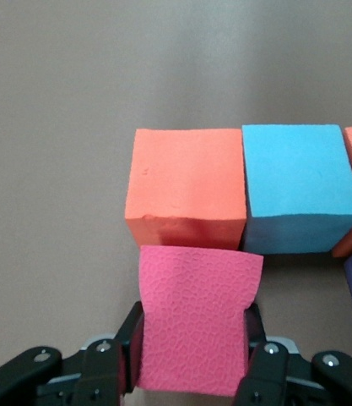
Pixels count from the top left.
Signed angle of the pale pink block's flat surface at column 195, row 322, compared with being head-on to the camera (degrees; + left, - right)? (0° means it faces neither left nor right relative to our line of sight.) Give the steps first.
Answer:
Normal (right, down, forward): x=-0.05, y=-0.37, z=-0.93
Result: 0
